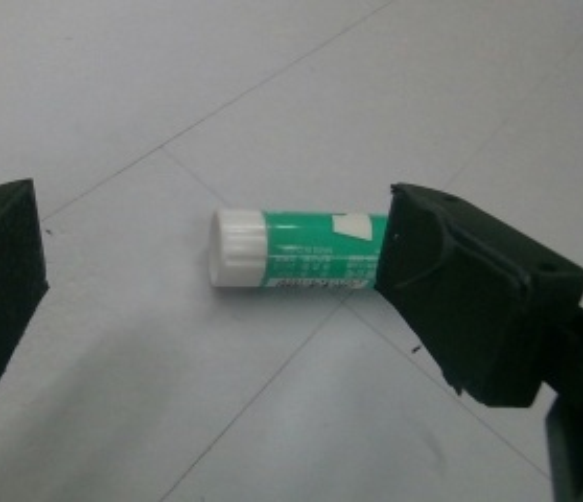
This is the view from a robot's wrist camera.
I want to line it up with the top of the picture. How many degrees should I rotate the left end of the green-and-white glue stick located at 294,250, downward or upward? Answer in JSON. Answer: {"turn": "down", "degrees": 1}
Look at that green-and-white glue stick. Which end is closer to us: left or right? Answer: Left
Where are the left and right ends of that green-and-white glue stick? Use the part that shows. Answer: 209,249 and 385,251
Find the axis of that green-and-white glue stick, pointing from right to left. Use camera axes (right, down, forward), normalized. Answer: x=-0.96, y=-0.01, z=-0.29
